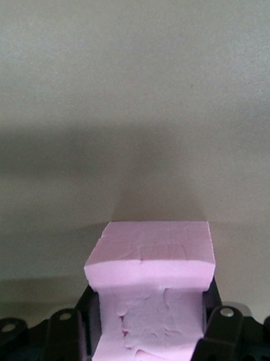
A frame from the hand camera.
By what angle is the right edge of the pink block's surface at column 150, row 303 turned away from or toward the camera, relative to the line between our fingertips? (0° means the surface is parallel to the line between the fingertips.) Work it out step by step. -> Normal (right, down, forward): (-0.12, 0.16, -0.98)
Line between the fingertips: (0.99, -0.01, -0.12)
Result: 0°.
